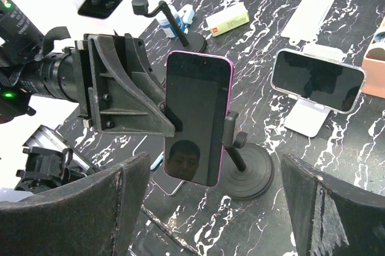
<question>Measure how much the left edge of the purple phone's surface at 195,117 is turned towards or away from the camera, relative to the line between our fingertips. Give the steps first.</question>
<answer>Normal (right, down, forward): (-0.36, 0.27, -0.89)
Line between the fingertips: (0.99, -0.01, -0.13)
Result: away from the camera by 14 degrees</answer>
